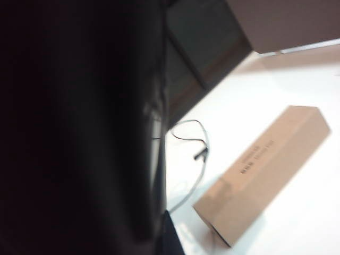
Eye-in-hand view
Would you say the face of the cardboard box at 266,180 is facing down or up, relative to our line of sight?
down
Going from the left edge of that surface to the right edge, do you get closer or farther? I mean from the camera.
farther
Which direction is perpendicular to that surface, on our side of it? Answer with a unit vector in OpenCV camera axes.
(0.35, 0.10, -0.93)
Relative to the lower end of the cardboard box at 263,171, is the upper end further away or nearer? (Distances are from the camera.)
further away
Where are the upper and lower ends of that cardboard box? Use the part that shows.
318,108 and 212,229
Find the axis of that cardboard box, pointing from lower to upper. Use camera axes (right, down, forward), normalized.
(0.70, -0.68, 0.19)
